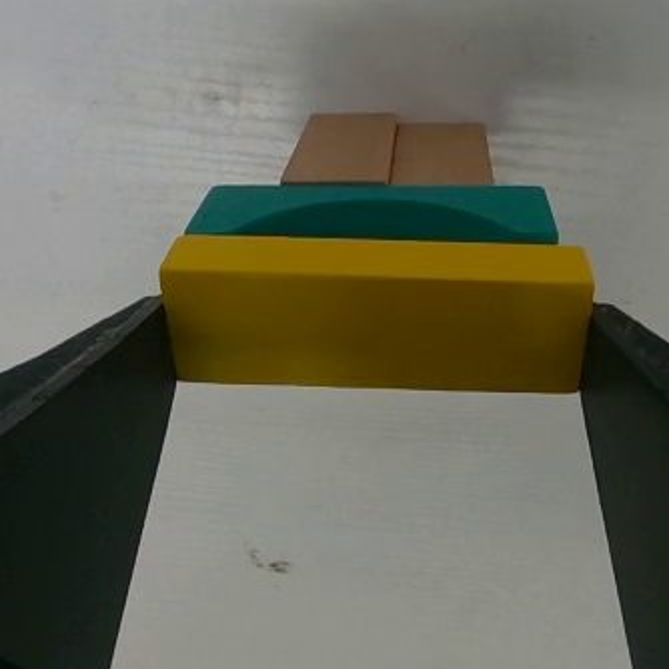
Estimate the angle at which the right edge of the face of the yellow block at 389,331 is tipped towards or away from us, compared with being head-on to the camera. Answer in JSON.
{"direction": "towards", "degrees": 4}
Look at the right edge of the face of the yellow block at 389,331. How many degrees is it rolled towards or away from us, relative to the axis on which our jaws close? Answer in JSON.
{"direction": "towards", "degrees": 2}
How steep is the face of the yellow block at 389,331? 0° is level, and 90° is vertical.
1°.
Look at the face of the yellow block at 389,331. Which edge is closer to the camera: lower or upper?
The upper edge.
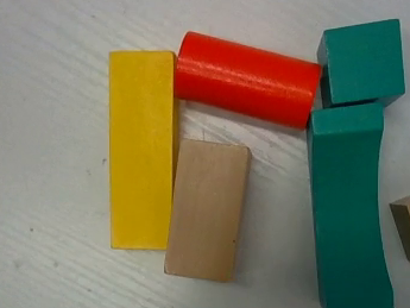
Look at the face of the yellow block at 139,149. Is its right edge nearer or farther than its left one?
Nearer.
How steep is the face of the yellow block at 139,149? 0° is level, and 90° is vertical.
1°.
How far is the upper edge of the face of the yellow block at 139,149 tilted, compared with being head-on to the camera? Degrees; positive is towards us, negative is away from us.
-5
